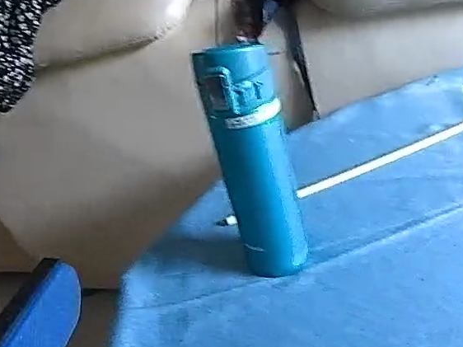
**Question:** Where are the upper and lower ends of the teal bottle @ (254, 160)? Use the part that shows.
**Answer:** (225, 44) and (285, 276)

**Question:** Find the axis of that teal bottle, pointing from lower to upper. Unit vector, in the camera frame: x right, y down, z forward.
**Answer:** x=-0.24, y=-0.81, z=-0.54

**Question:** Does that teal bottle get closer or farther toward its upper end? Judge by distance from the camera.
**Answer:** closer

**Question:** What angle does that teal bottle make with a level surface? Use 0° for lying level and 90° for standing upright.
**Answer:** 88 deg

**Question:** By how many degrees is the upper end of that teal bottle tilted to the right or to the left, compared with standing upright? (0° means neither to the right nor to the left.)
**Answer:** left by 1 deg

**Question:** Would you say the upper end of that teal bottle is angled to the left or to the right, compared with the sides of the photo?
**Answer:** left

